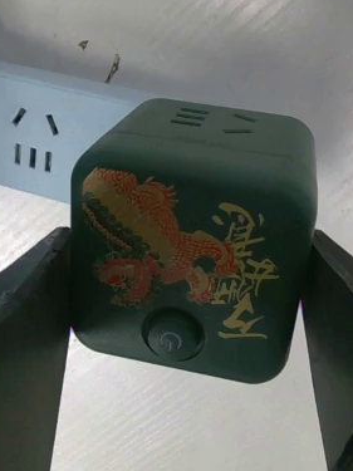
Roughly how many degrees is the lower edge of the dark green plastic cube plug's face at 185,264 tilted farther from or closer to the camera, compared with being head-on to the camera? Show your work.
Normal (right, down, forward): x=-0.21, y=0.41, z=-0.89
Result: 28 deg farther
